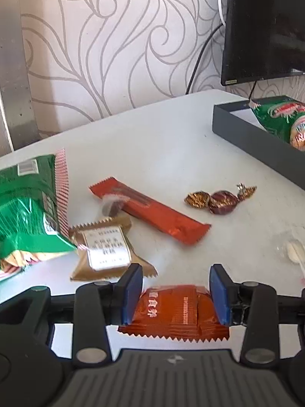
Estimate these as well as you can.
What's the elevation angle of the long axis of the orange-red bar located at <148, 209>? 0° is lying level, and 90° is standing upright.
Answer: 2°.
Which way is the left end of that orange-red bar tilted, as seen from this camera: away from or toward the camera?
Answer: Away.
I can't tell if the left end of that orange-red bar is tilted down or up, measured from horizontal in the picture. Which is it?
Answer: Up.
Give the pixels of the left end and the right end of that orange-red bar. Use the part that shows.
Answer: <94, 177> and <203, 241>
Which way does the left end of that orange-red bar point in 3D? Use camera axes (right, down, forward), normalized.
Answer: [-0.75, -0.42, 0.52]
